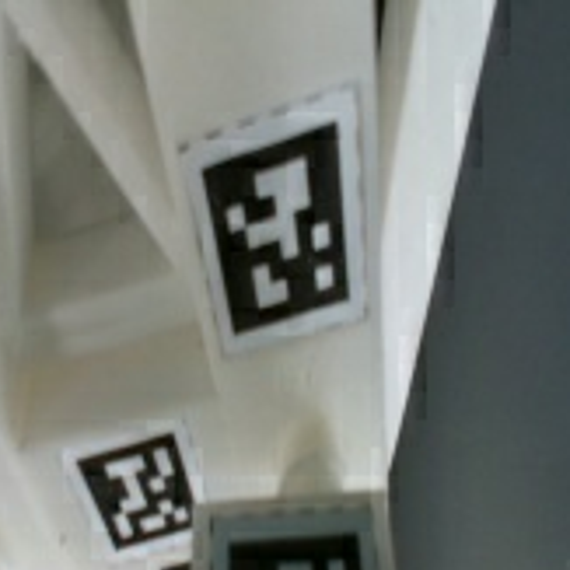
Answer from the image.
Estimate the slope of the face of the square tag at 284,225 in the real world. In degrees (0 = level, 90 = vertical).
3 degrees

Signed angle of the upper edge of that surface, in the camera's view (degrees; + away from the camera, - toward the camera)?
-38

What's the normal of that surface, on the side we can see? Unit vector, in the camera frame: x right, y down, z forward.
[0.09, 0.66, -0.75]

